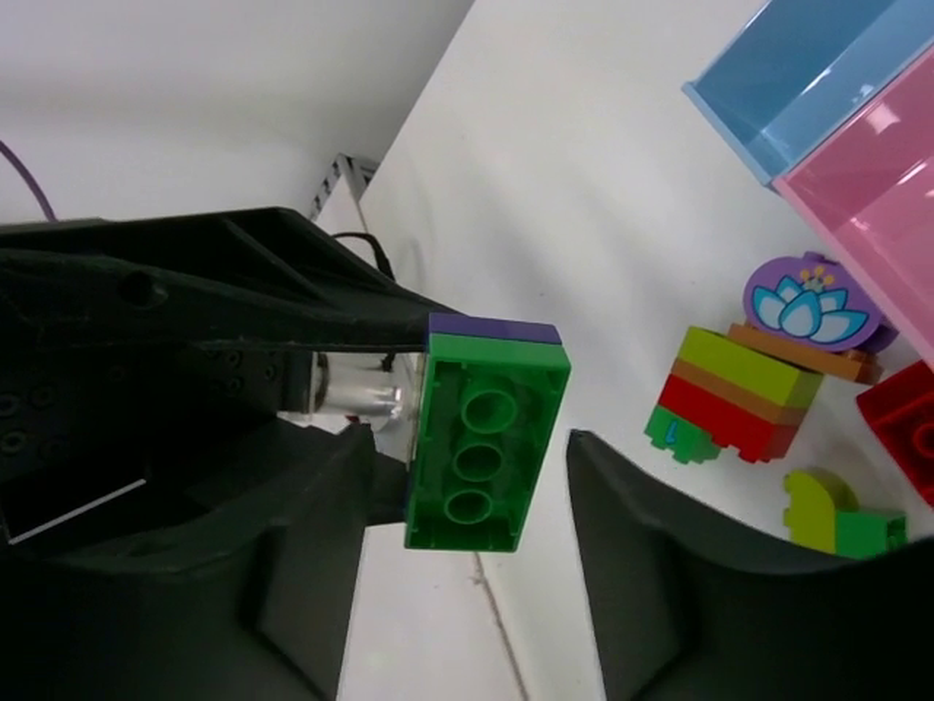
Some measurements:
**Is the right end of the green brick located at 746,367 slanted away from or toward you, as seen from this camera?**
toward

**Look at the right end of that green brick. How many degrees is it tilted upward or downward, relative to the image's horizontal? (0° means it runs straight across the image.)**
24 degrees down

